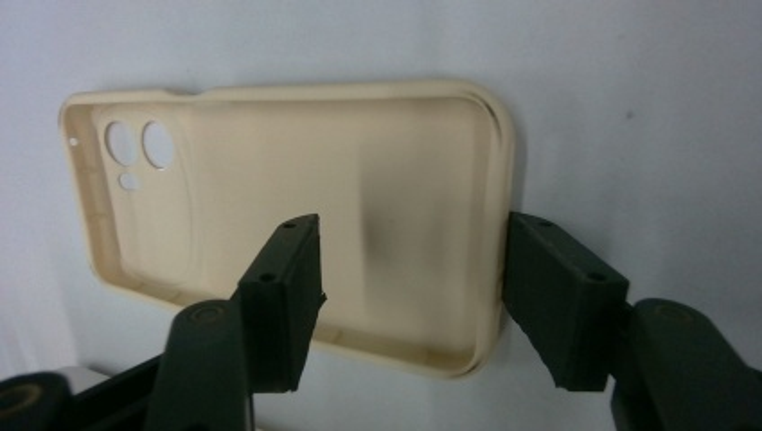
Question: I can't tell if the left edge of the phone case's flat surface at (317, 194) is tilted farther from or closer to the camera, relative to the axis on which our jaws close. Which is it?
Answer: farther from the camera

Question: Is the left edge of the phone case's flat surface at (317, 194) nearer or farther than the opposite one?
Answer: farther

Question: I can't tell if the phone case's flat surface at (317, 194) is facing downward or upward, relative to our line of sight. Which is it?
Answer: downward

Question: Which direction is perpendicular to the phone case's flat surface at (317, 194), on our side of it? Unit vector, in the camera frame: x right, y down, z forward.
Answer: (-0.40, 0.24, -0.88)

